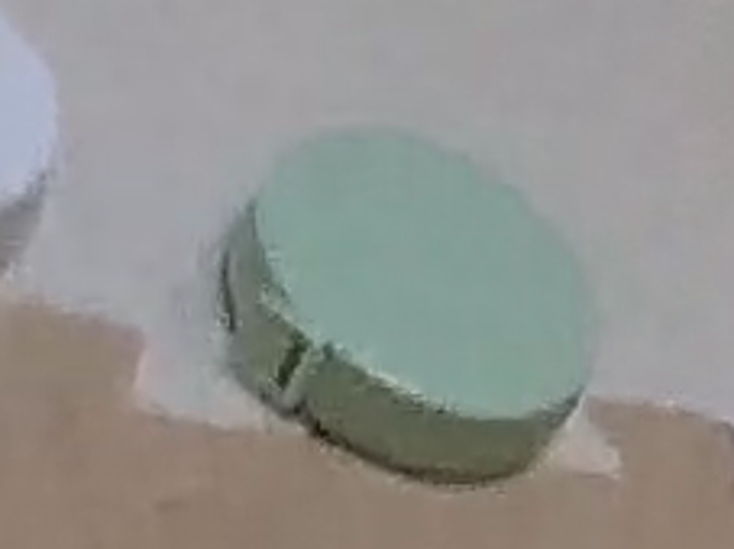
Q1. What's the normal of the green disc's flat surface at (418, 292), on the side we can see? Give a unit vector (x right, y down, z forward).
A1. x=0.40, y=-0.67, z=-0.63

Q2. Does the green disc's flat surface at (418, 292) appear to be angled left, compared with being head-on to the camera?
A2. No

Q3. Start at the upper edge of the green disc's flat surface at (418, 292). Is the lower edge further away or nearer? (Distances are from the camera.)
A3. Nearer

